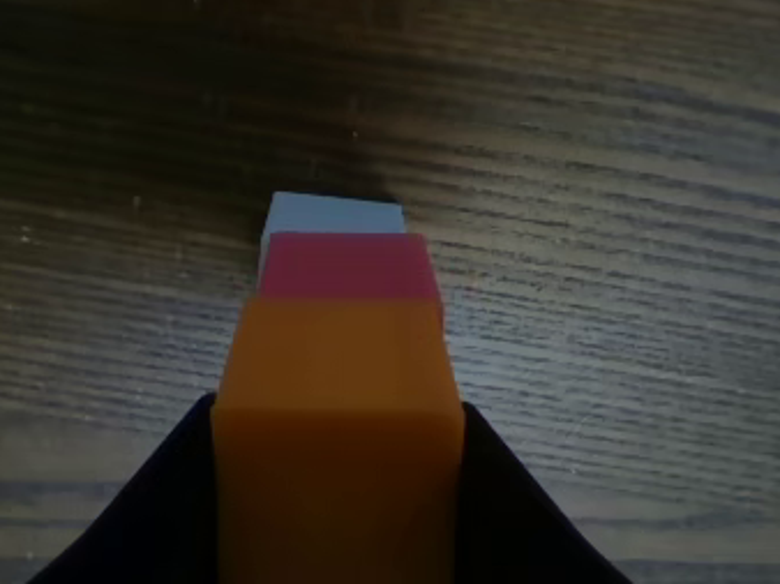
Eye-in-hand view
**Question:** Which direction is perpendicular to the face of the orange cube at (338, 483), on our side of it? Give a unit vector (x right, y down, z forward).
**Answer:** (0.07, 0.32, -0.94)

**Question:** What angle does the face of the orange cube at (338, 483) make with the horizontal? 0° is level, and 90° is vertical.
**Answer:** 5°.

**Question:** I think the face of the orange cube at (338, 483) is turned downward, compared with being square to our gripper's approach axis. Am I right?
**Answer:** Nope.

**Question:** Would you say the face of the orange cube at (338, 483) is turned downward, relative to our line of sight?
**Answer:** Yep.

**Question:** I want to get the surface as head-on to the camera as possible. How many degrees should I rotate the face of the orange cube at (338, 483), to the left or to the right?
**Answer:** 0°.

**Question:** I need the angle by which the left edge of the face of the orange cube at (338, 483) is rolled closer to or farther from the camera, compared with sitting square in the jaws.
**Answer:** 3° closer to the camera.

